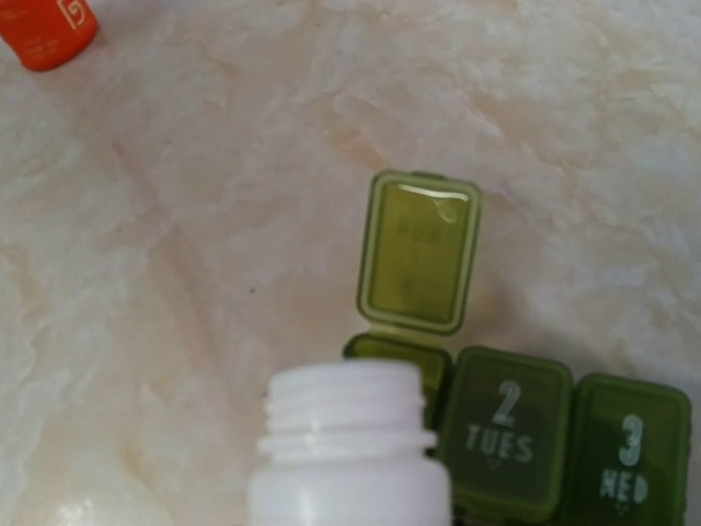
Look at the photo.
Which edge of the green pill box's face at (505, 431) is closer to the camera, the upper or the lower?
Lower
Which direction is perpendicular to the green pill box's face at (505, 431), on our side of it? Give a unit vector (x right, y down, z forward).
(-0.09, -0.67, -0.73)
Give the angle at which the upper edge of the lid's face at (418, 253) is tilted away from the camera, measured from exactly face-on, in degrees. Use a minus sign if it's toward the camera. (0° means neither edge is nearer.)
-10
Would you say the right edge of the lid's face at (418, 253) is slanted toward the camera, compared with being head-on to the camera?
Yep
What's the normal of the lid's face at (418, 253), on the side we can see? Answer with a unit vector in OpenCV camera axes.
(-0.28, 0.19, -0.94)
